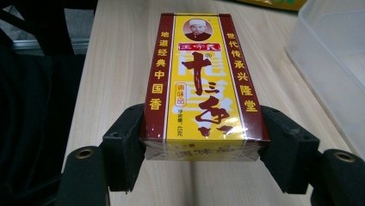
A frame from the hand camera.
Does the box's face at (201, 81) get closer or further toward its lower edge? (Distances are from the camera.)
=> Closer.
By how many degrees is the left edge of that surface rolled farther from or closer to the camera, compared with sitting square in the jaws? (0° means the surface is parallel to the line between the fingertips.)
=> 0°.
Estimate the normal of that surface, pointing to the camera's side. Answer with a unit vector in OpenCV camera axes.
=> (0.01, -0.64, -0.77)
